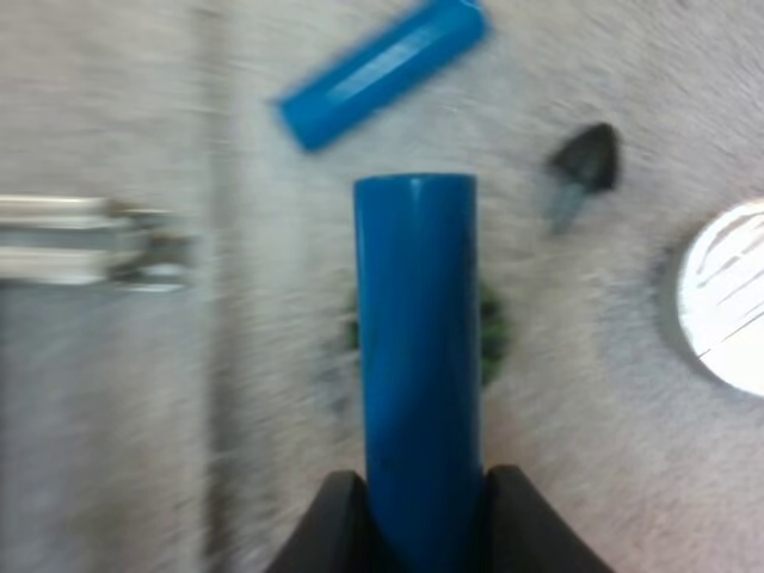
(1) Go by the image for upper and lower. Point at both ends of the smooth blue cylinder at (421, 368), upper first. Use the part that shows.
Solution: (413, 175) and (430, 572)
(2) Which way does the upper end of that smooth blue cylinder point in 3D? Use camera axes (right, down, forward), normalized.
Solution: [-0.05, -1.00, -0.08]
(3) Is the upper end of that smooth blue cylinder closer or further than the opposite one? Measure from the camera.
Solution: closer
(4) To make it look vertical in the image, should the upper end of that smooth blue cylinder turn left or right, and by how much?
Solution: turn it right by 2°
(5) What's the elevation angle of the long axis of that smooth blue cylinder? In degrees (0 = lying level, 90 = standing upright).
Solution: 5°
